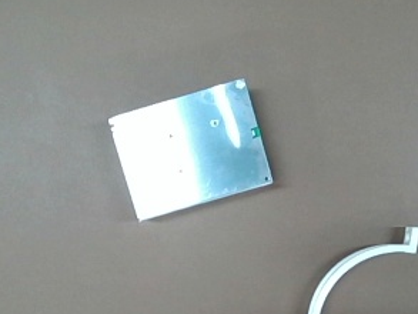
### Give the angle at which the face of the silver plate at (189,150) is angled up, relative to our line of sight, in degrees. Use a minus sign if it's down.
3

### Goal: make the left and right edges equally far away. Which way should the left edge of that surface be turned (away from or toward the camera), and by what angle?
turn it 5° toward the camera

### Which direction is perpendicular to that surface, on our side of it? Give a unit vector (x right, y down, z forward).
[-0.05, -0.05, -1.00]

